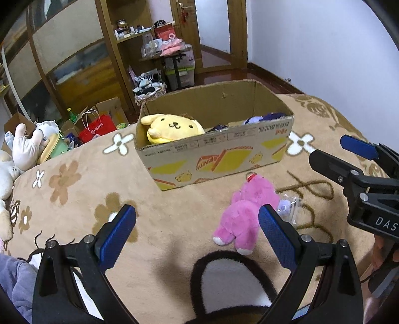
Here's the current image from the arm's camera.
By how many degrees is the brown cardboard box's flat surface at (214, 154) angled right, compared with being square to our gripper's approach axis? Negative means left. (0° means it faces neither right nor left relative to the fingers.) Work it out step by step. Normal (right, down, forward): x=0.20, y=0.76, z=-0.62
Fingers: x=-0.02, y=-0.26, z=0.97
Result: 13
